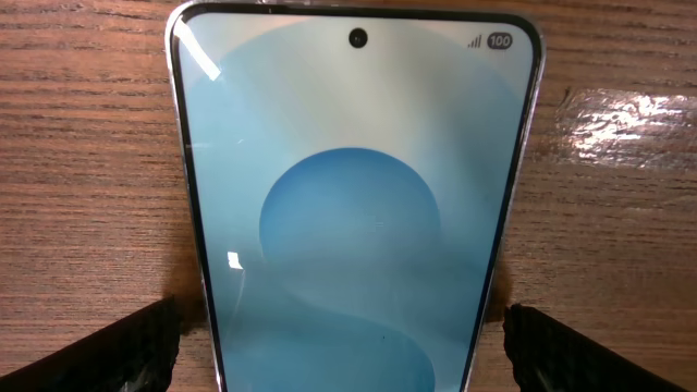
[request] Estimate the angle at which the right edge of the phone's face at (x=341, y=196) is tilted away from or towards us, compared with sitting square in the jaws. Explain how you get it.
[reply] Normal (right, down, forward): x=0.05, y=0.37, z=-0.93
Line between the fingertips: x=1.00, y=0.01, z=0.00
Result: 3 degrees away
